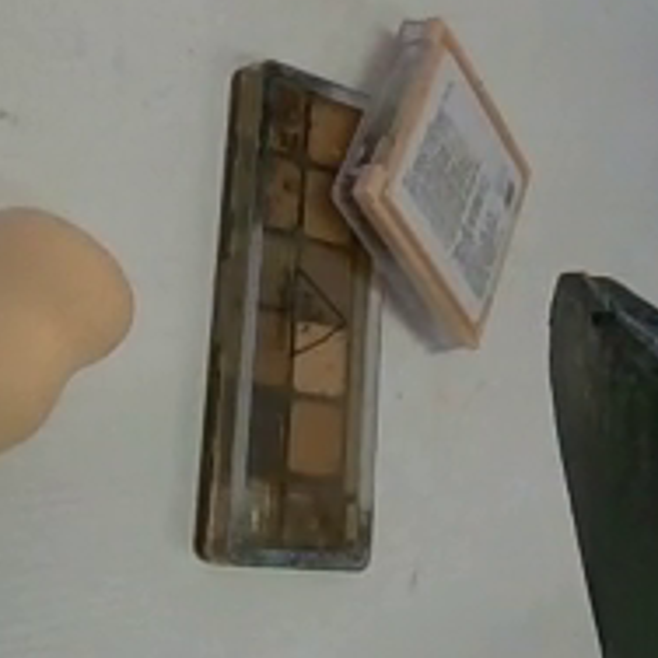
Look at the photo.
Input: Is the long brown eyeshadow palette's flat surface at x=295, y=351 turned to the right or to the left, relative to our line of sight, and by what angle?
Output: Right by 43°.
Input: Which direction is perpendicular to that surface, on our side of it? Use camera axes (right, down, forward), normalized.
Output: (0.70, -0.04, -0.71)
